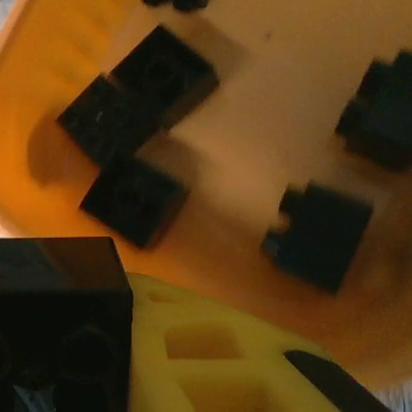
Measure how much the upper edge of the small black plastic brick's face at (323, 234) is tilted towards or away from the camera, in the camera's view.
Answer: 5 degrees away
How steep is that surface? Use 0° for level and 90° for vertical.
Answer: 0 degrees
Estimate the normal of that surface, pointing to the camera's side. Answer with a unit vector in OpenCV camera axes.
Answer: [-0.14, -0.13, -0.98]
